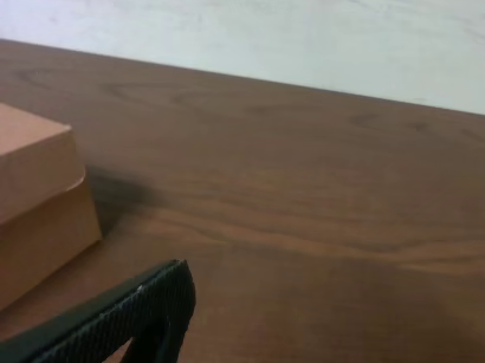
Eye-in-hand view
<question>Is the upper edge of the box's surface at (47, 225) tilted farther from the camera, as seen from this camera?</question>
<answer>no</answer>
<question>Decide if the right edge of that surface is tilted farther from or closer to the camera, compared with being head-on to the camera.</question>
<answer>farther from the camera</answer>
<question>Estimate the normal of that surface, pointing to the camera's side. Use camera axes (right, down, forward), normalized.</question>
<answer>[0.84, 0.37, -0.39]</answer>
